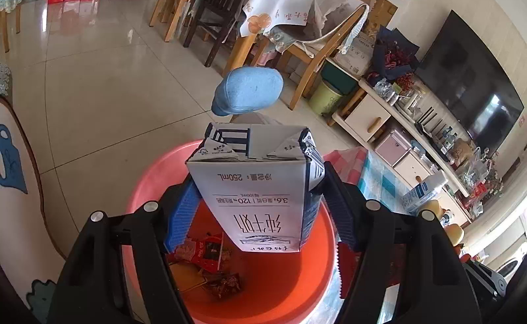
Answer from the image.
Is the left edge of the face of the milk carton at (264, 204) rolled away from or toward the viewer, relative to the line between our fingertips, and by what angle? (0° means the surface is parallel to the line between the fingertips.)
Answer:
1° away
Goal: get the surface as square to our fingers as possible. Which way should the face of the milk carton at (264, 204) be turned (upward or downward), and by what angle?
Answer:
Turn it 17° up
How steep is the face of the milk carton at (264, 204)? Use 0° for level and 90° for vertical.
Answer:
86°
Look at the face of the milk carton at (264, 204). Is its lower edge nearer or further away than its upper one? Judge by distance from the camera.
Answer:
Further away
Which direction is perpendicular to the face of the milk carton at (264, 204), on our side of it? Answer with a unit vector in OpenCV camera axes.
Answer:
(-0.02, 0.71, -0.70)
